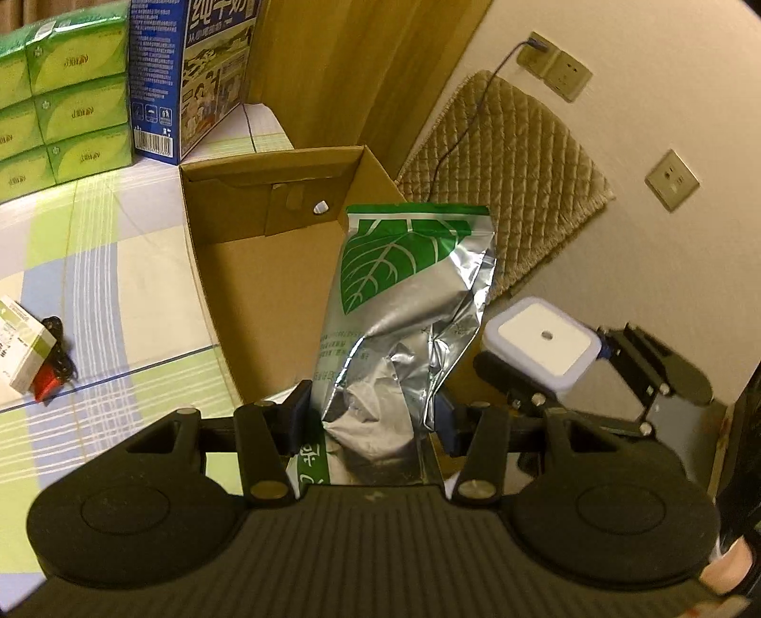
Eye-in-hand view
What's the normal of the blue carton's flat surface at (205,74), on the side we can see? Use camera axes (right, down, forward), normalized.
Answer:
[0.92, 0.33, 0.21]
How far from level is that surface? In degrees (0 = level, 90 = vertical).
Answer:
90°
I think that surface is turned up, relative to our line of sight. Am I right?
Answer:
no
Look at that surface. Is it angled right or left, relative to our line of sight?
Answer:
right
